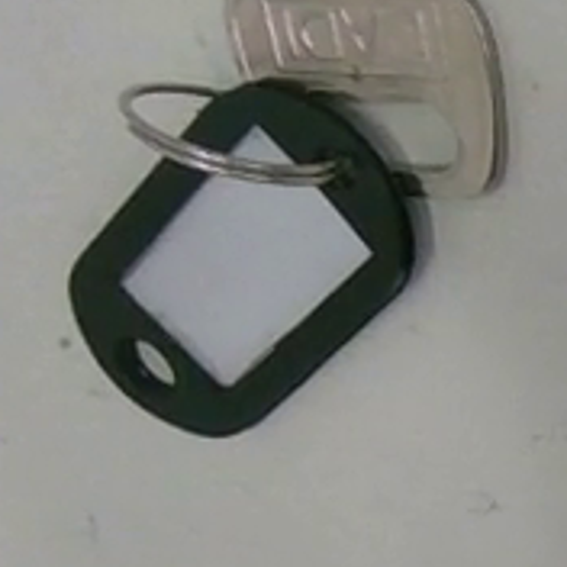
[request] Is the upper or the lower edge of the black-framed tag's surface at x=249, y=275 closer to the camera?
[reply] upper
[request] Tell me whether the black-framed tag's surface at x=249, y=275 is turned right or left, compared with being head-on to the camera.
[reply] left
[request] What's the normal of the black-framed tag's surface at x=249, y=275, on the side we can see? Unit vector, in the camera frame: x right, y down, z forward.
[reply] (-0.62, 0.40, -0.68)
